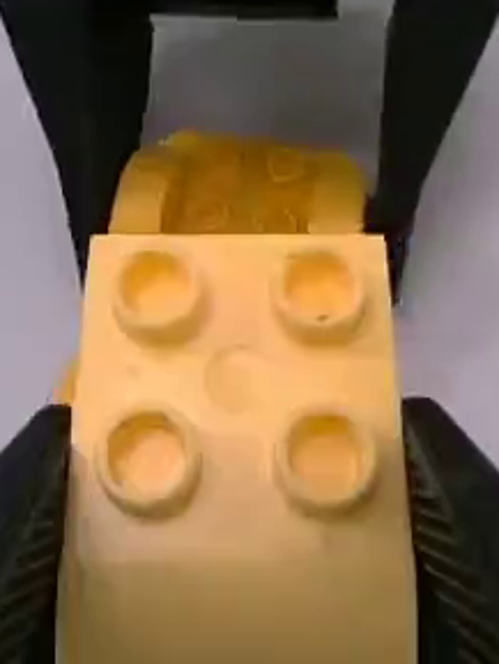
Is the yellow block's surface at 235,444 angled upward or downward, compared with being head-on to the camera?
up
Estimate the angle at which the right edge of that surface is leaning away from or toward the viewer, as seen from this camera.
toward by 1°
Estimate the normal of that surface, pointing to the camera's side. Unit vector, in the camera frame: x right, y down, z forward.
(-0.01, -0.32, -0.95)
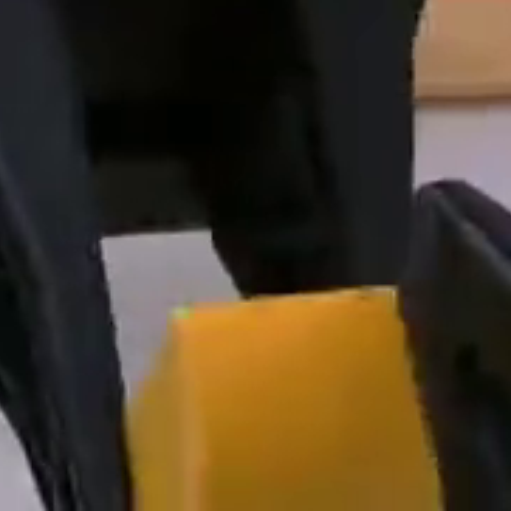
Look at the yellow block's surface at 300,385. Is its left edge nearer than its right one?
yes
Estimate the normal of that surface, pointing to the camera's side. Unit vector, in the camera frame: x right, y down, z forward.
(0.27, -0.13, -0.95)
